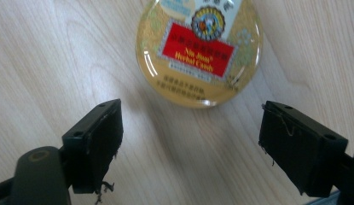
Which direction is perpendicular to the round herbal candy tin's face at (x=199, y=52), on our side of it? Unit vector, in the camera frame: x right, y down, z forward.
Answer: x=0.09, y=0.18, z=-0.98
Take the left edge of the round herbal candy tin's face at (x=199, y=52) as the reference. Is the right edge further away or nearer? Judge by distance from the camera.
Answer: further away
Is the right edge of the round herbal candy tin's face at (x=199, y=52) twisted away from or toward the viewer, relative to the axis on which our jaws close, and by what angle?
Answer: away by 4°
